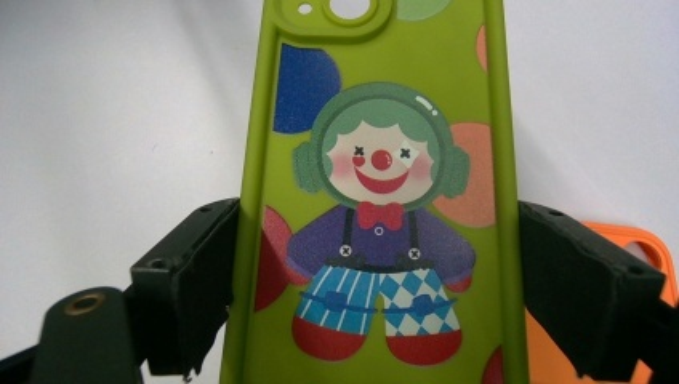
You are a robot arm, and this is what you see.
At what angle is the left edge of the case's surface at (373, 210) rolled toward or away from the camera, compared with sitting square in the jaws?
Away from the camera by 3 degrees
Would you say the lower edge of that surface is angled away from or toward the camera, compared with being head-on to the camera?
Toward the camera
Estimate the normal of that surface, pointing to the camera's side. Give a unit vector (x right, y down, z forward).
[-0.04, -0.23, -0.97]
